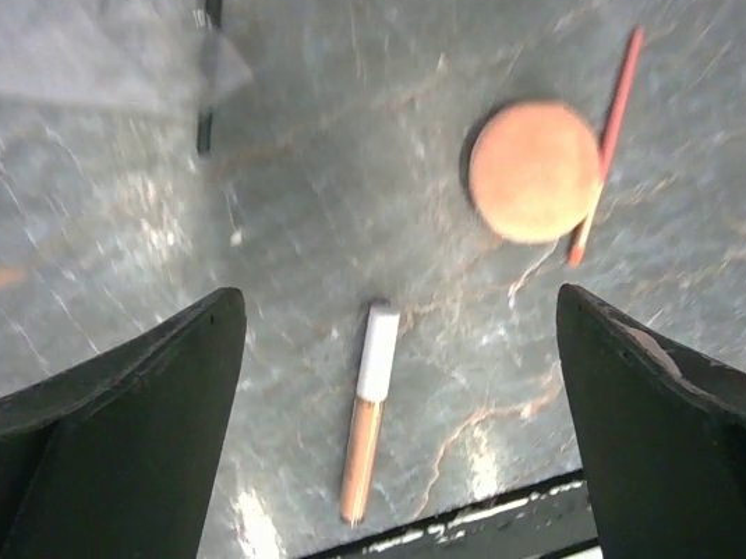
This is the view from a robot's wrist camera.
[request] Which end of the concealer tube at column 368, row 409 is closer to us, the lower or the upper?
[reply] upper
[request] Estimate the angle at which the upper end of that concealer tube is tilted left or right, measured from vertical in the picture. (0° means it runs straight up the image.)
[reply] right by 10°
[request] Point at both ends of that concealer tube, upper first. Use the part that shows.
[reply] column 386, row 304 and column 349, row 524
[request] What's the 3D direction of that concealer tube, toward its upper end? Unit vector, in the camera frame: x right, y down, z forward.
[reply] (0.15, -0.93, -0.32)
